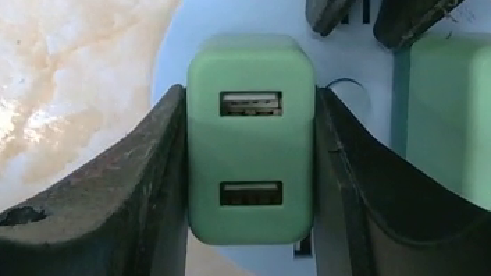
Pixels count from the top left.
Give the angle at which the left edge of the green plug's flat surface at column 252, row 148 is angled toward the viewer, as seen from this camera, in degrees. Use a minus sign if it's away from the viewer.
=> 3
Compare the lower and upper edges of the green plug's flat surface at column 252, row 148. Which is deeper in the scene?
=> lower
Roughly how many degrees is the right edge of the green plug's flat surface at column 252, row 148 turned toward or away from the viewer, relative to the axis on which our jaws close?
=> away by 4°
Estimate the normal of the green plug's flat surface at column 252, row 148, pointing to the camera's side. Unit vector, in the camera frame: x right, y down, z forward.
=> [0.04, 0.21, -0.98]
